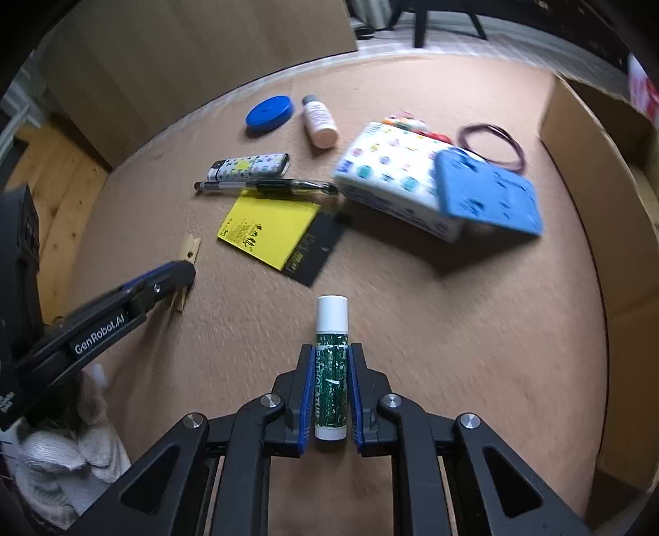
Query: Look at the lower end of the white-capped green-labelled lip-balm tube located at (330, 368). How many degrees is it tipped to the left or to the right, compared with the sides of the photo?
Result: 1 degree left
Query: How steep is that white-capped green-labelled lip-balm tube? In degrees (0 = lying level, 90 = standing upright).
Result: 2 degrees
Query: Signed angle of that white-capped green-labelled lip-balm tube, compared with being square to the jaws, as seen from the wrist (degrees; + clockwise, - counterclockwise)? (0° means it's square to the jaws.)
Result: 1
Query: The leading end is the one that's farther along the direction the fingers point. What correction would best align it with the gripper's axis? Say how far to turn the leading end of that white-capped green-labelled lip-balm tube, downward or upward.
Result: turn it 57 degrees down
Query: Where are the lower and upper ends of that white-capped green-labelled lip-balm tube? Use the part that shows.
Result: (329, 441) and (331, 295)
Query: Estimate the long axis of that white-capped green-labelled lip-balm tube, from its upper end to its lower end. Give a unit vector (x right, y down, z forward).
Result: [-0.01, 0.93, -0.38]
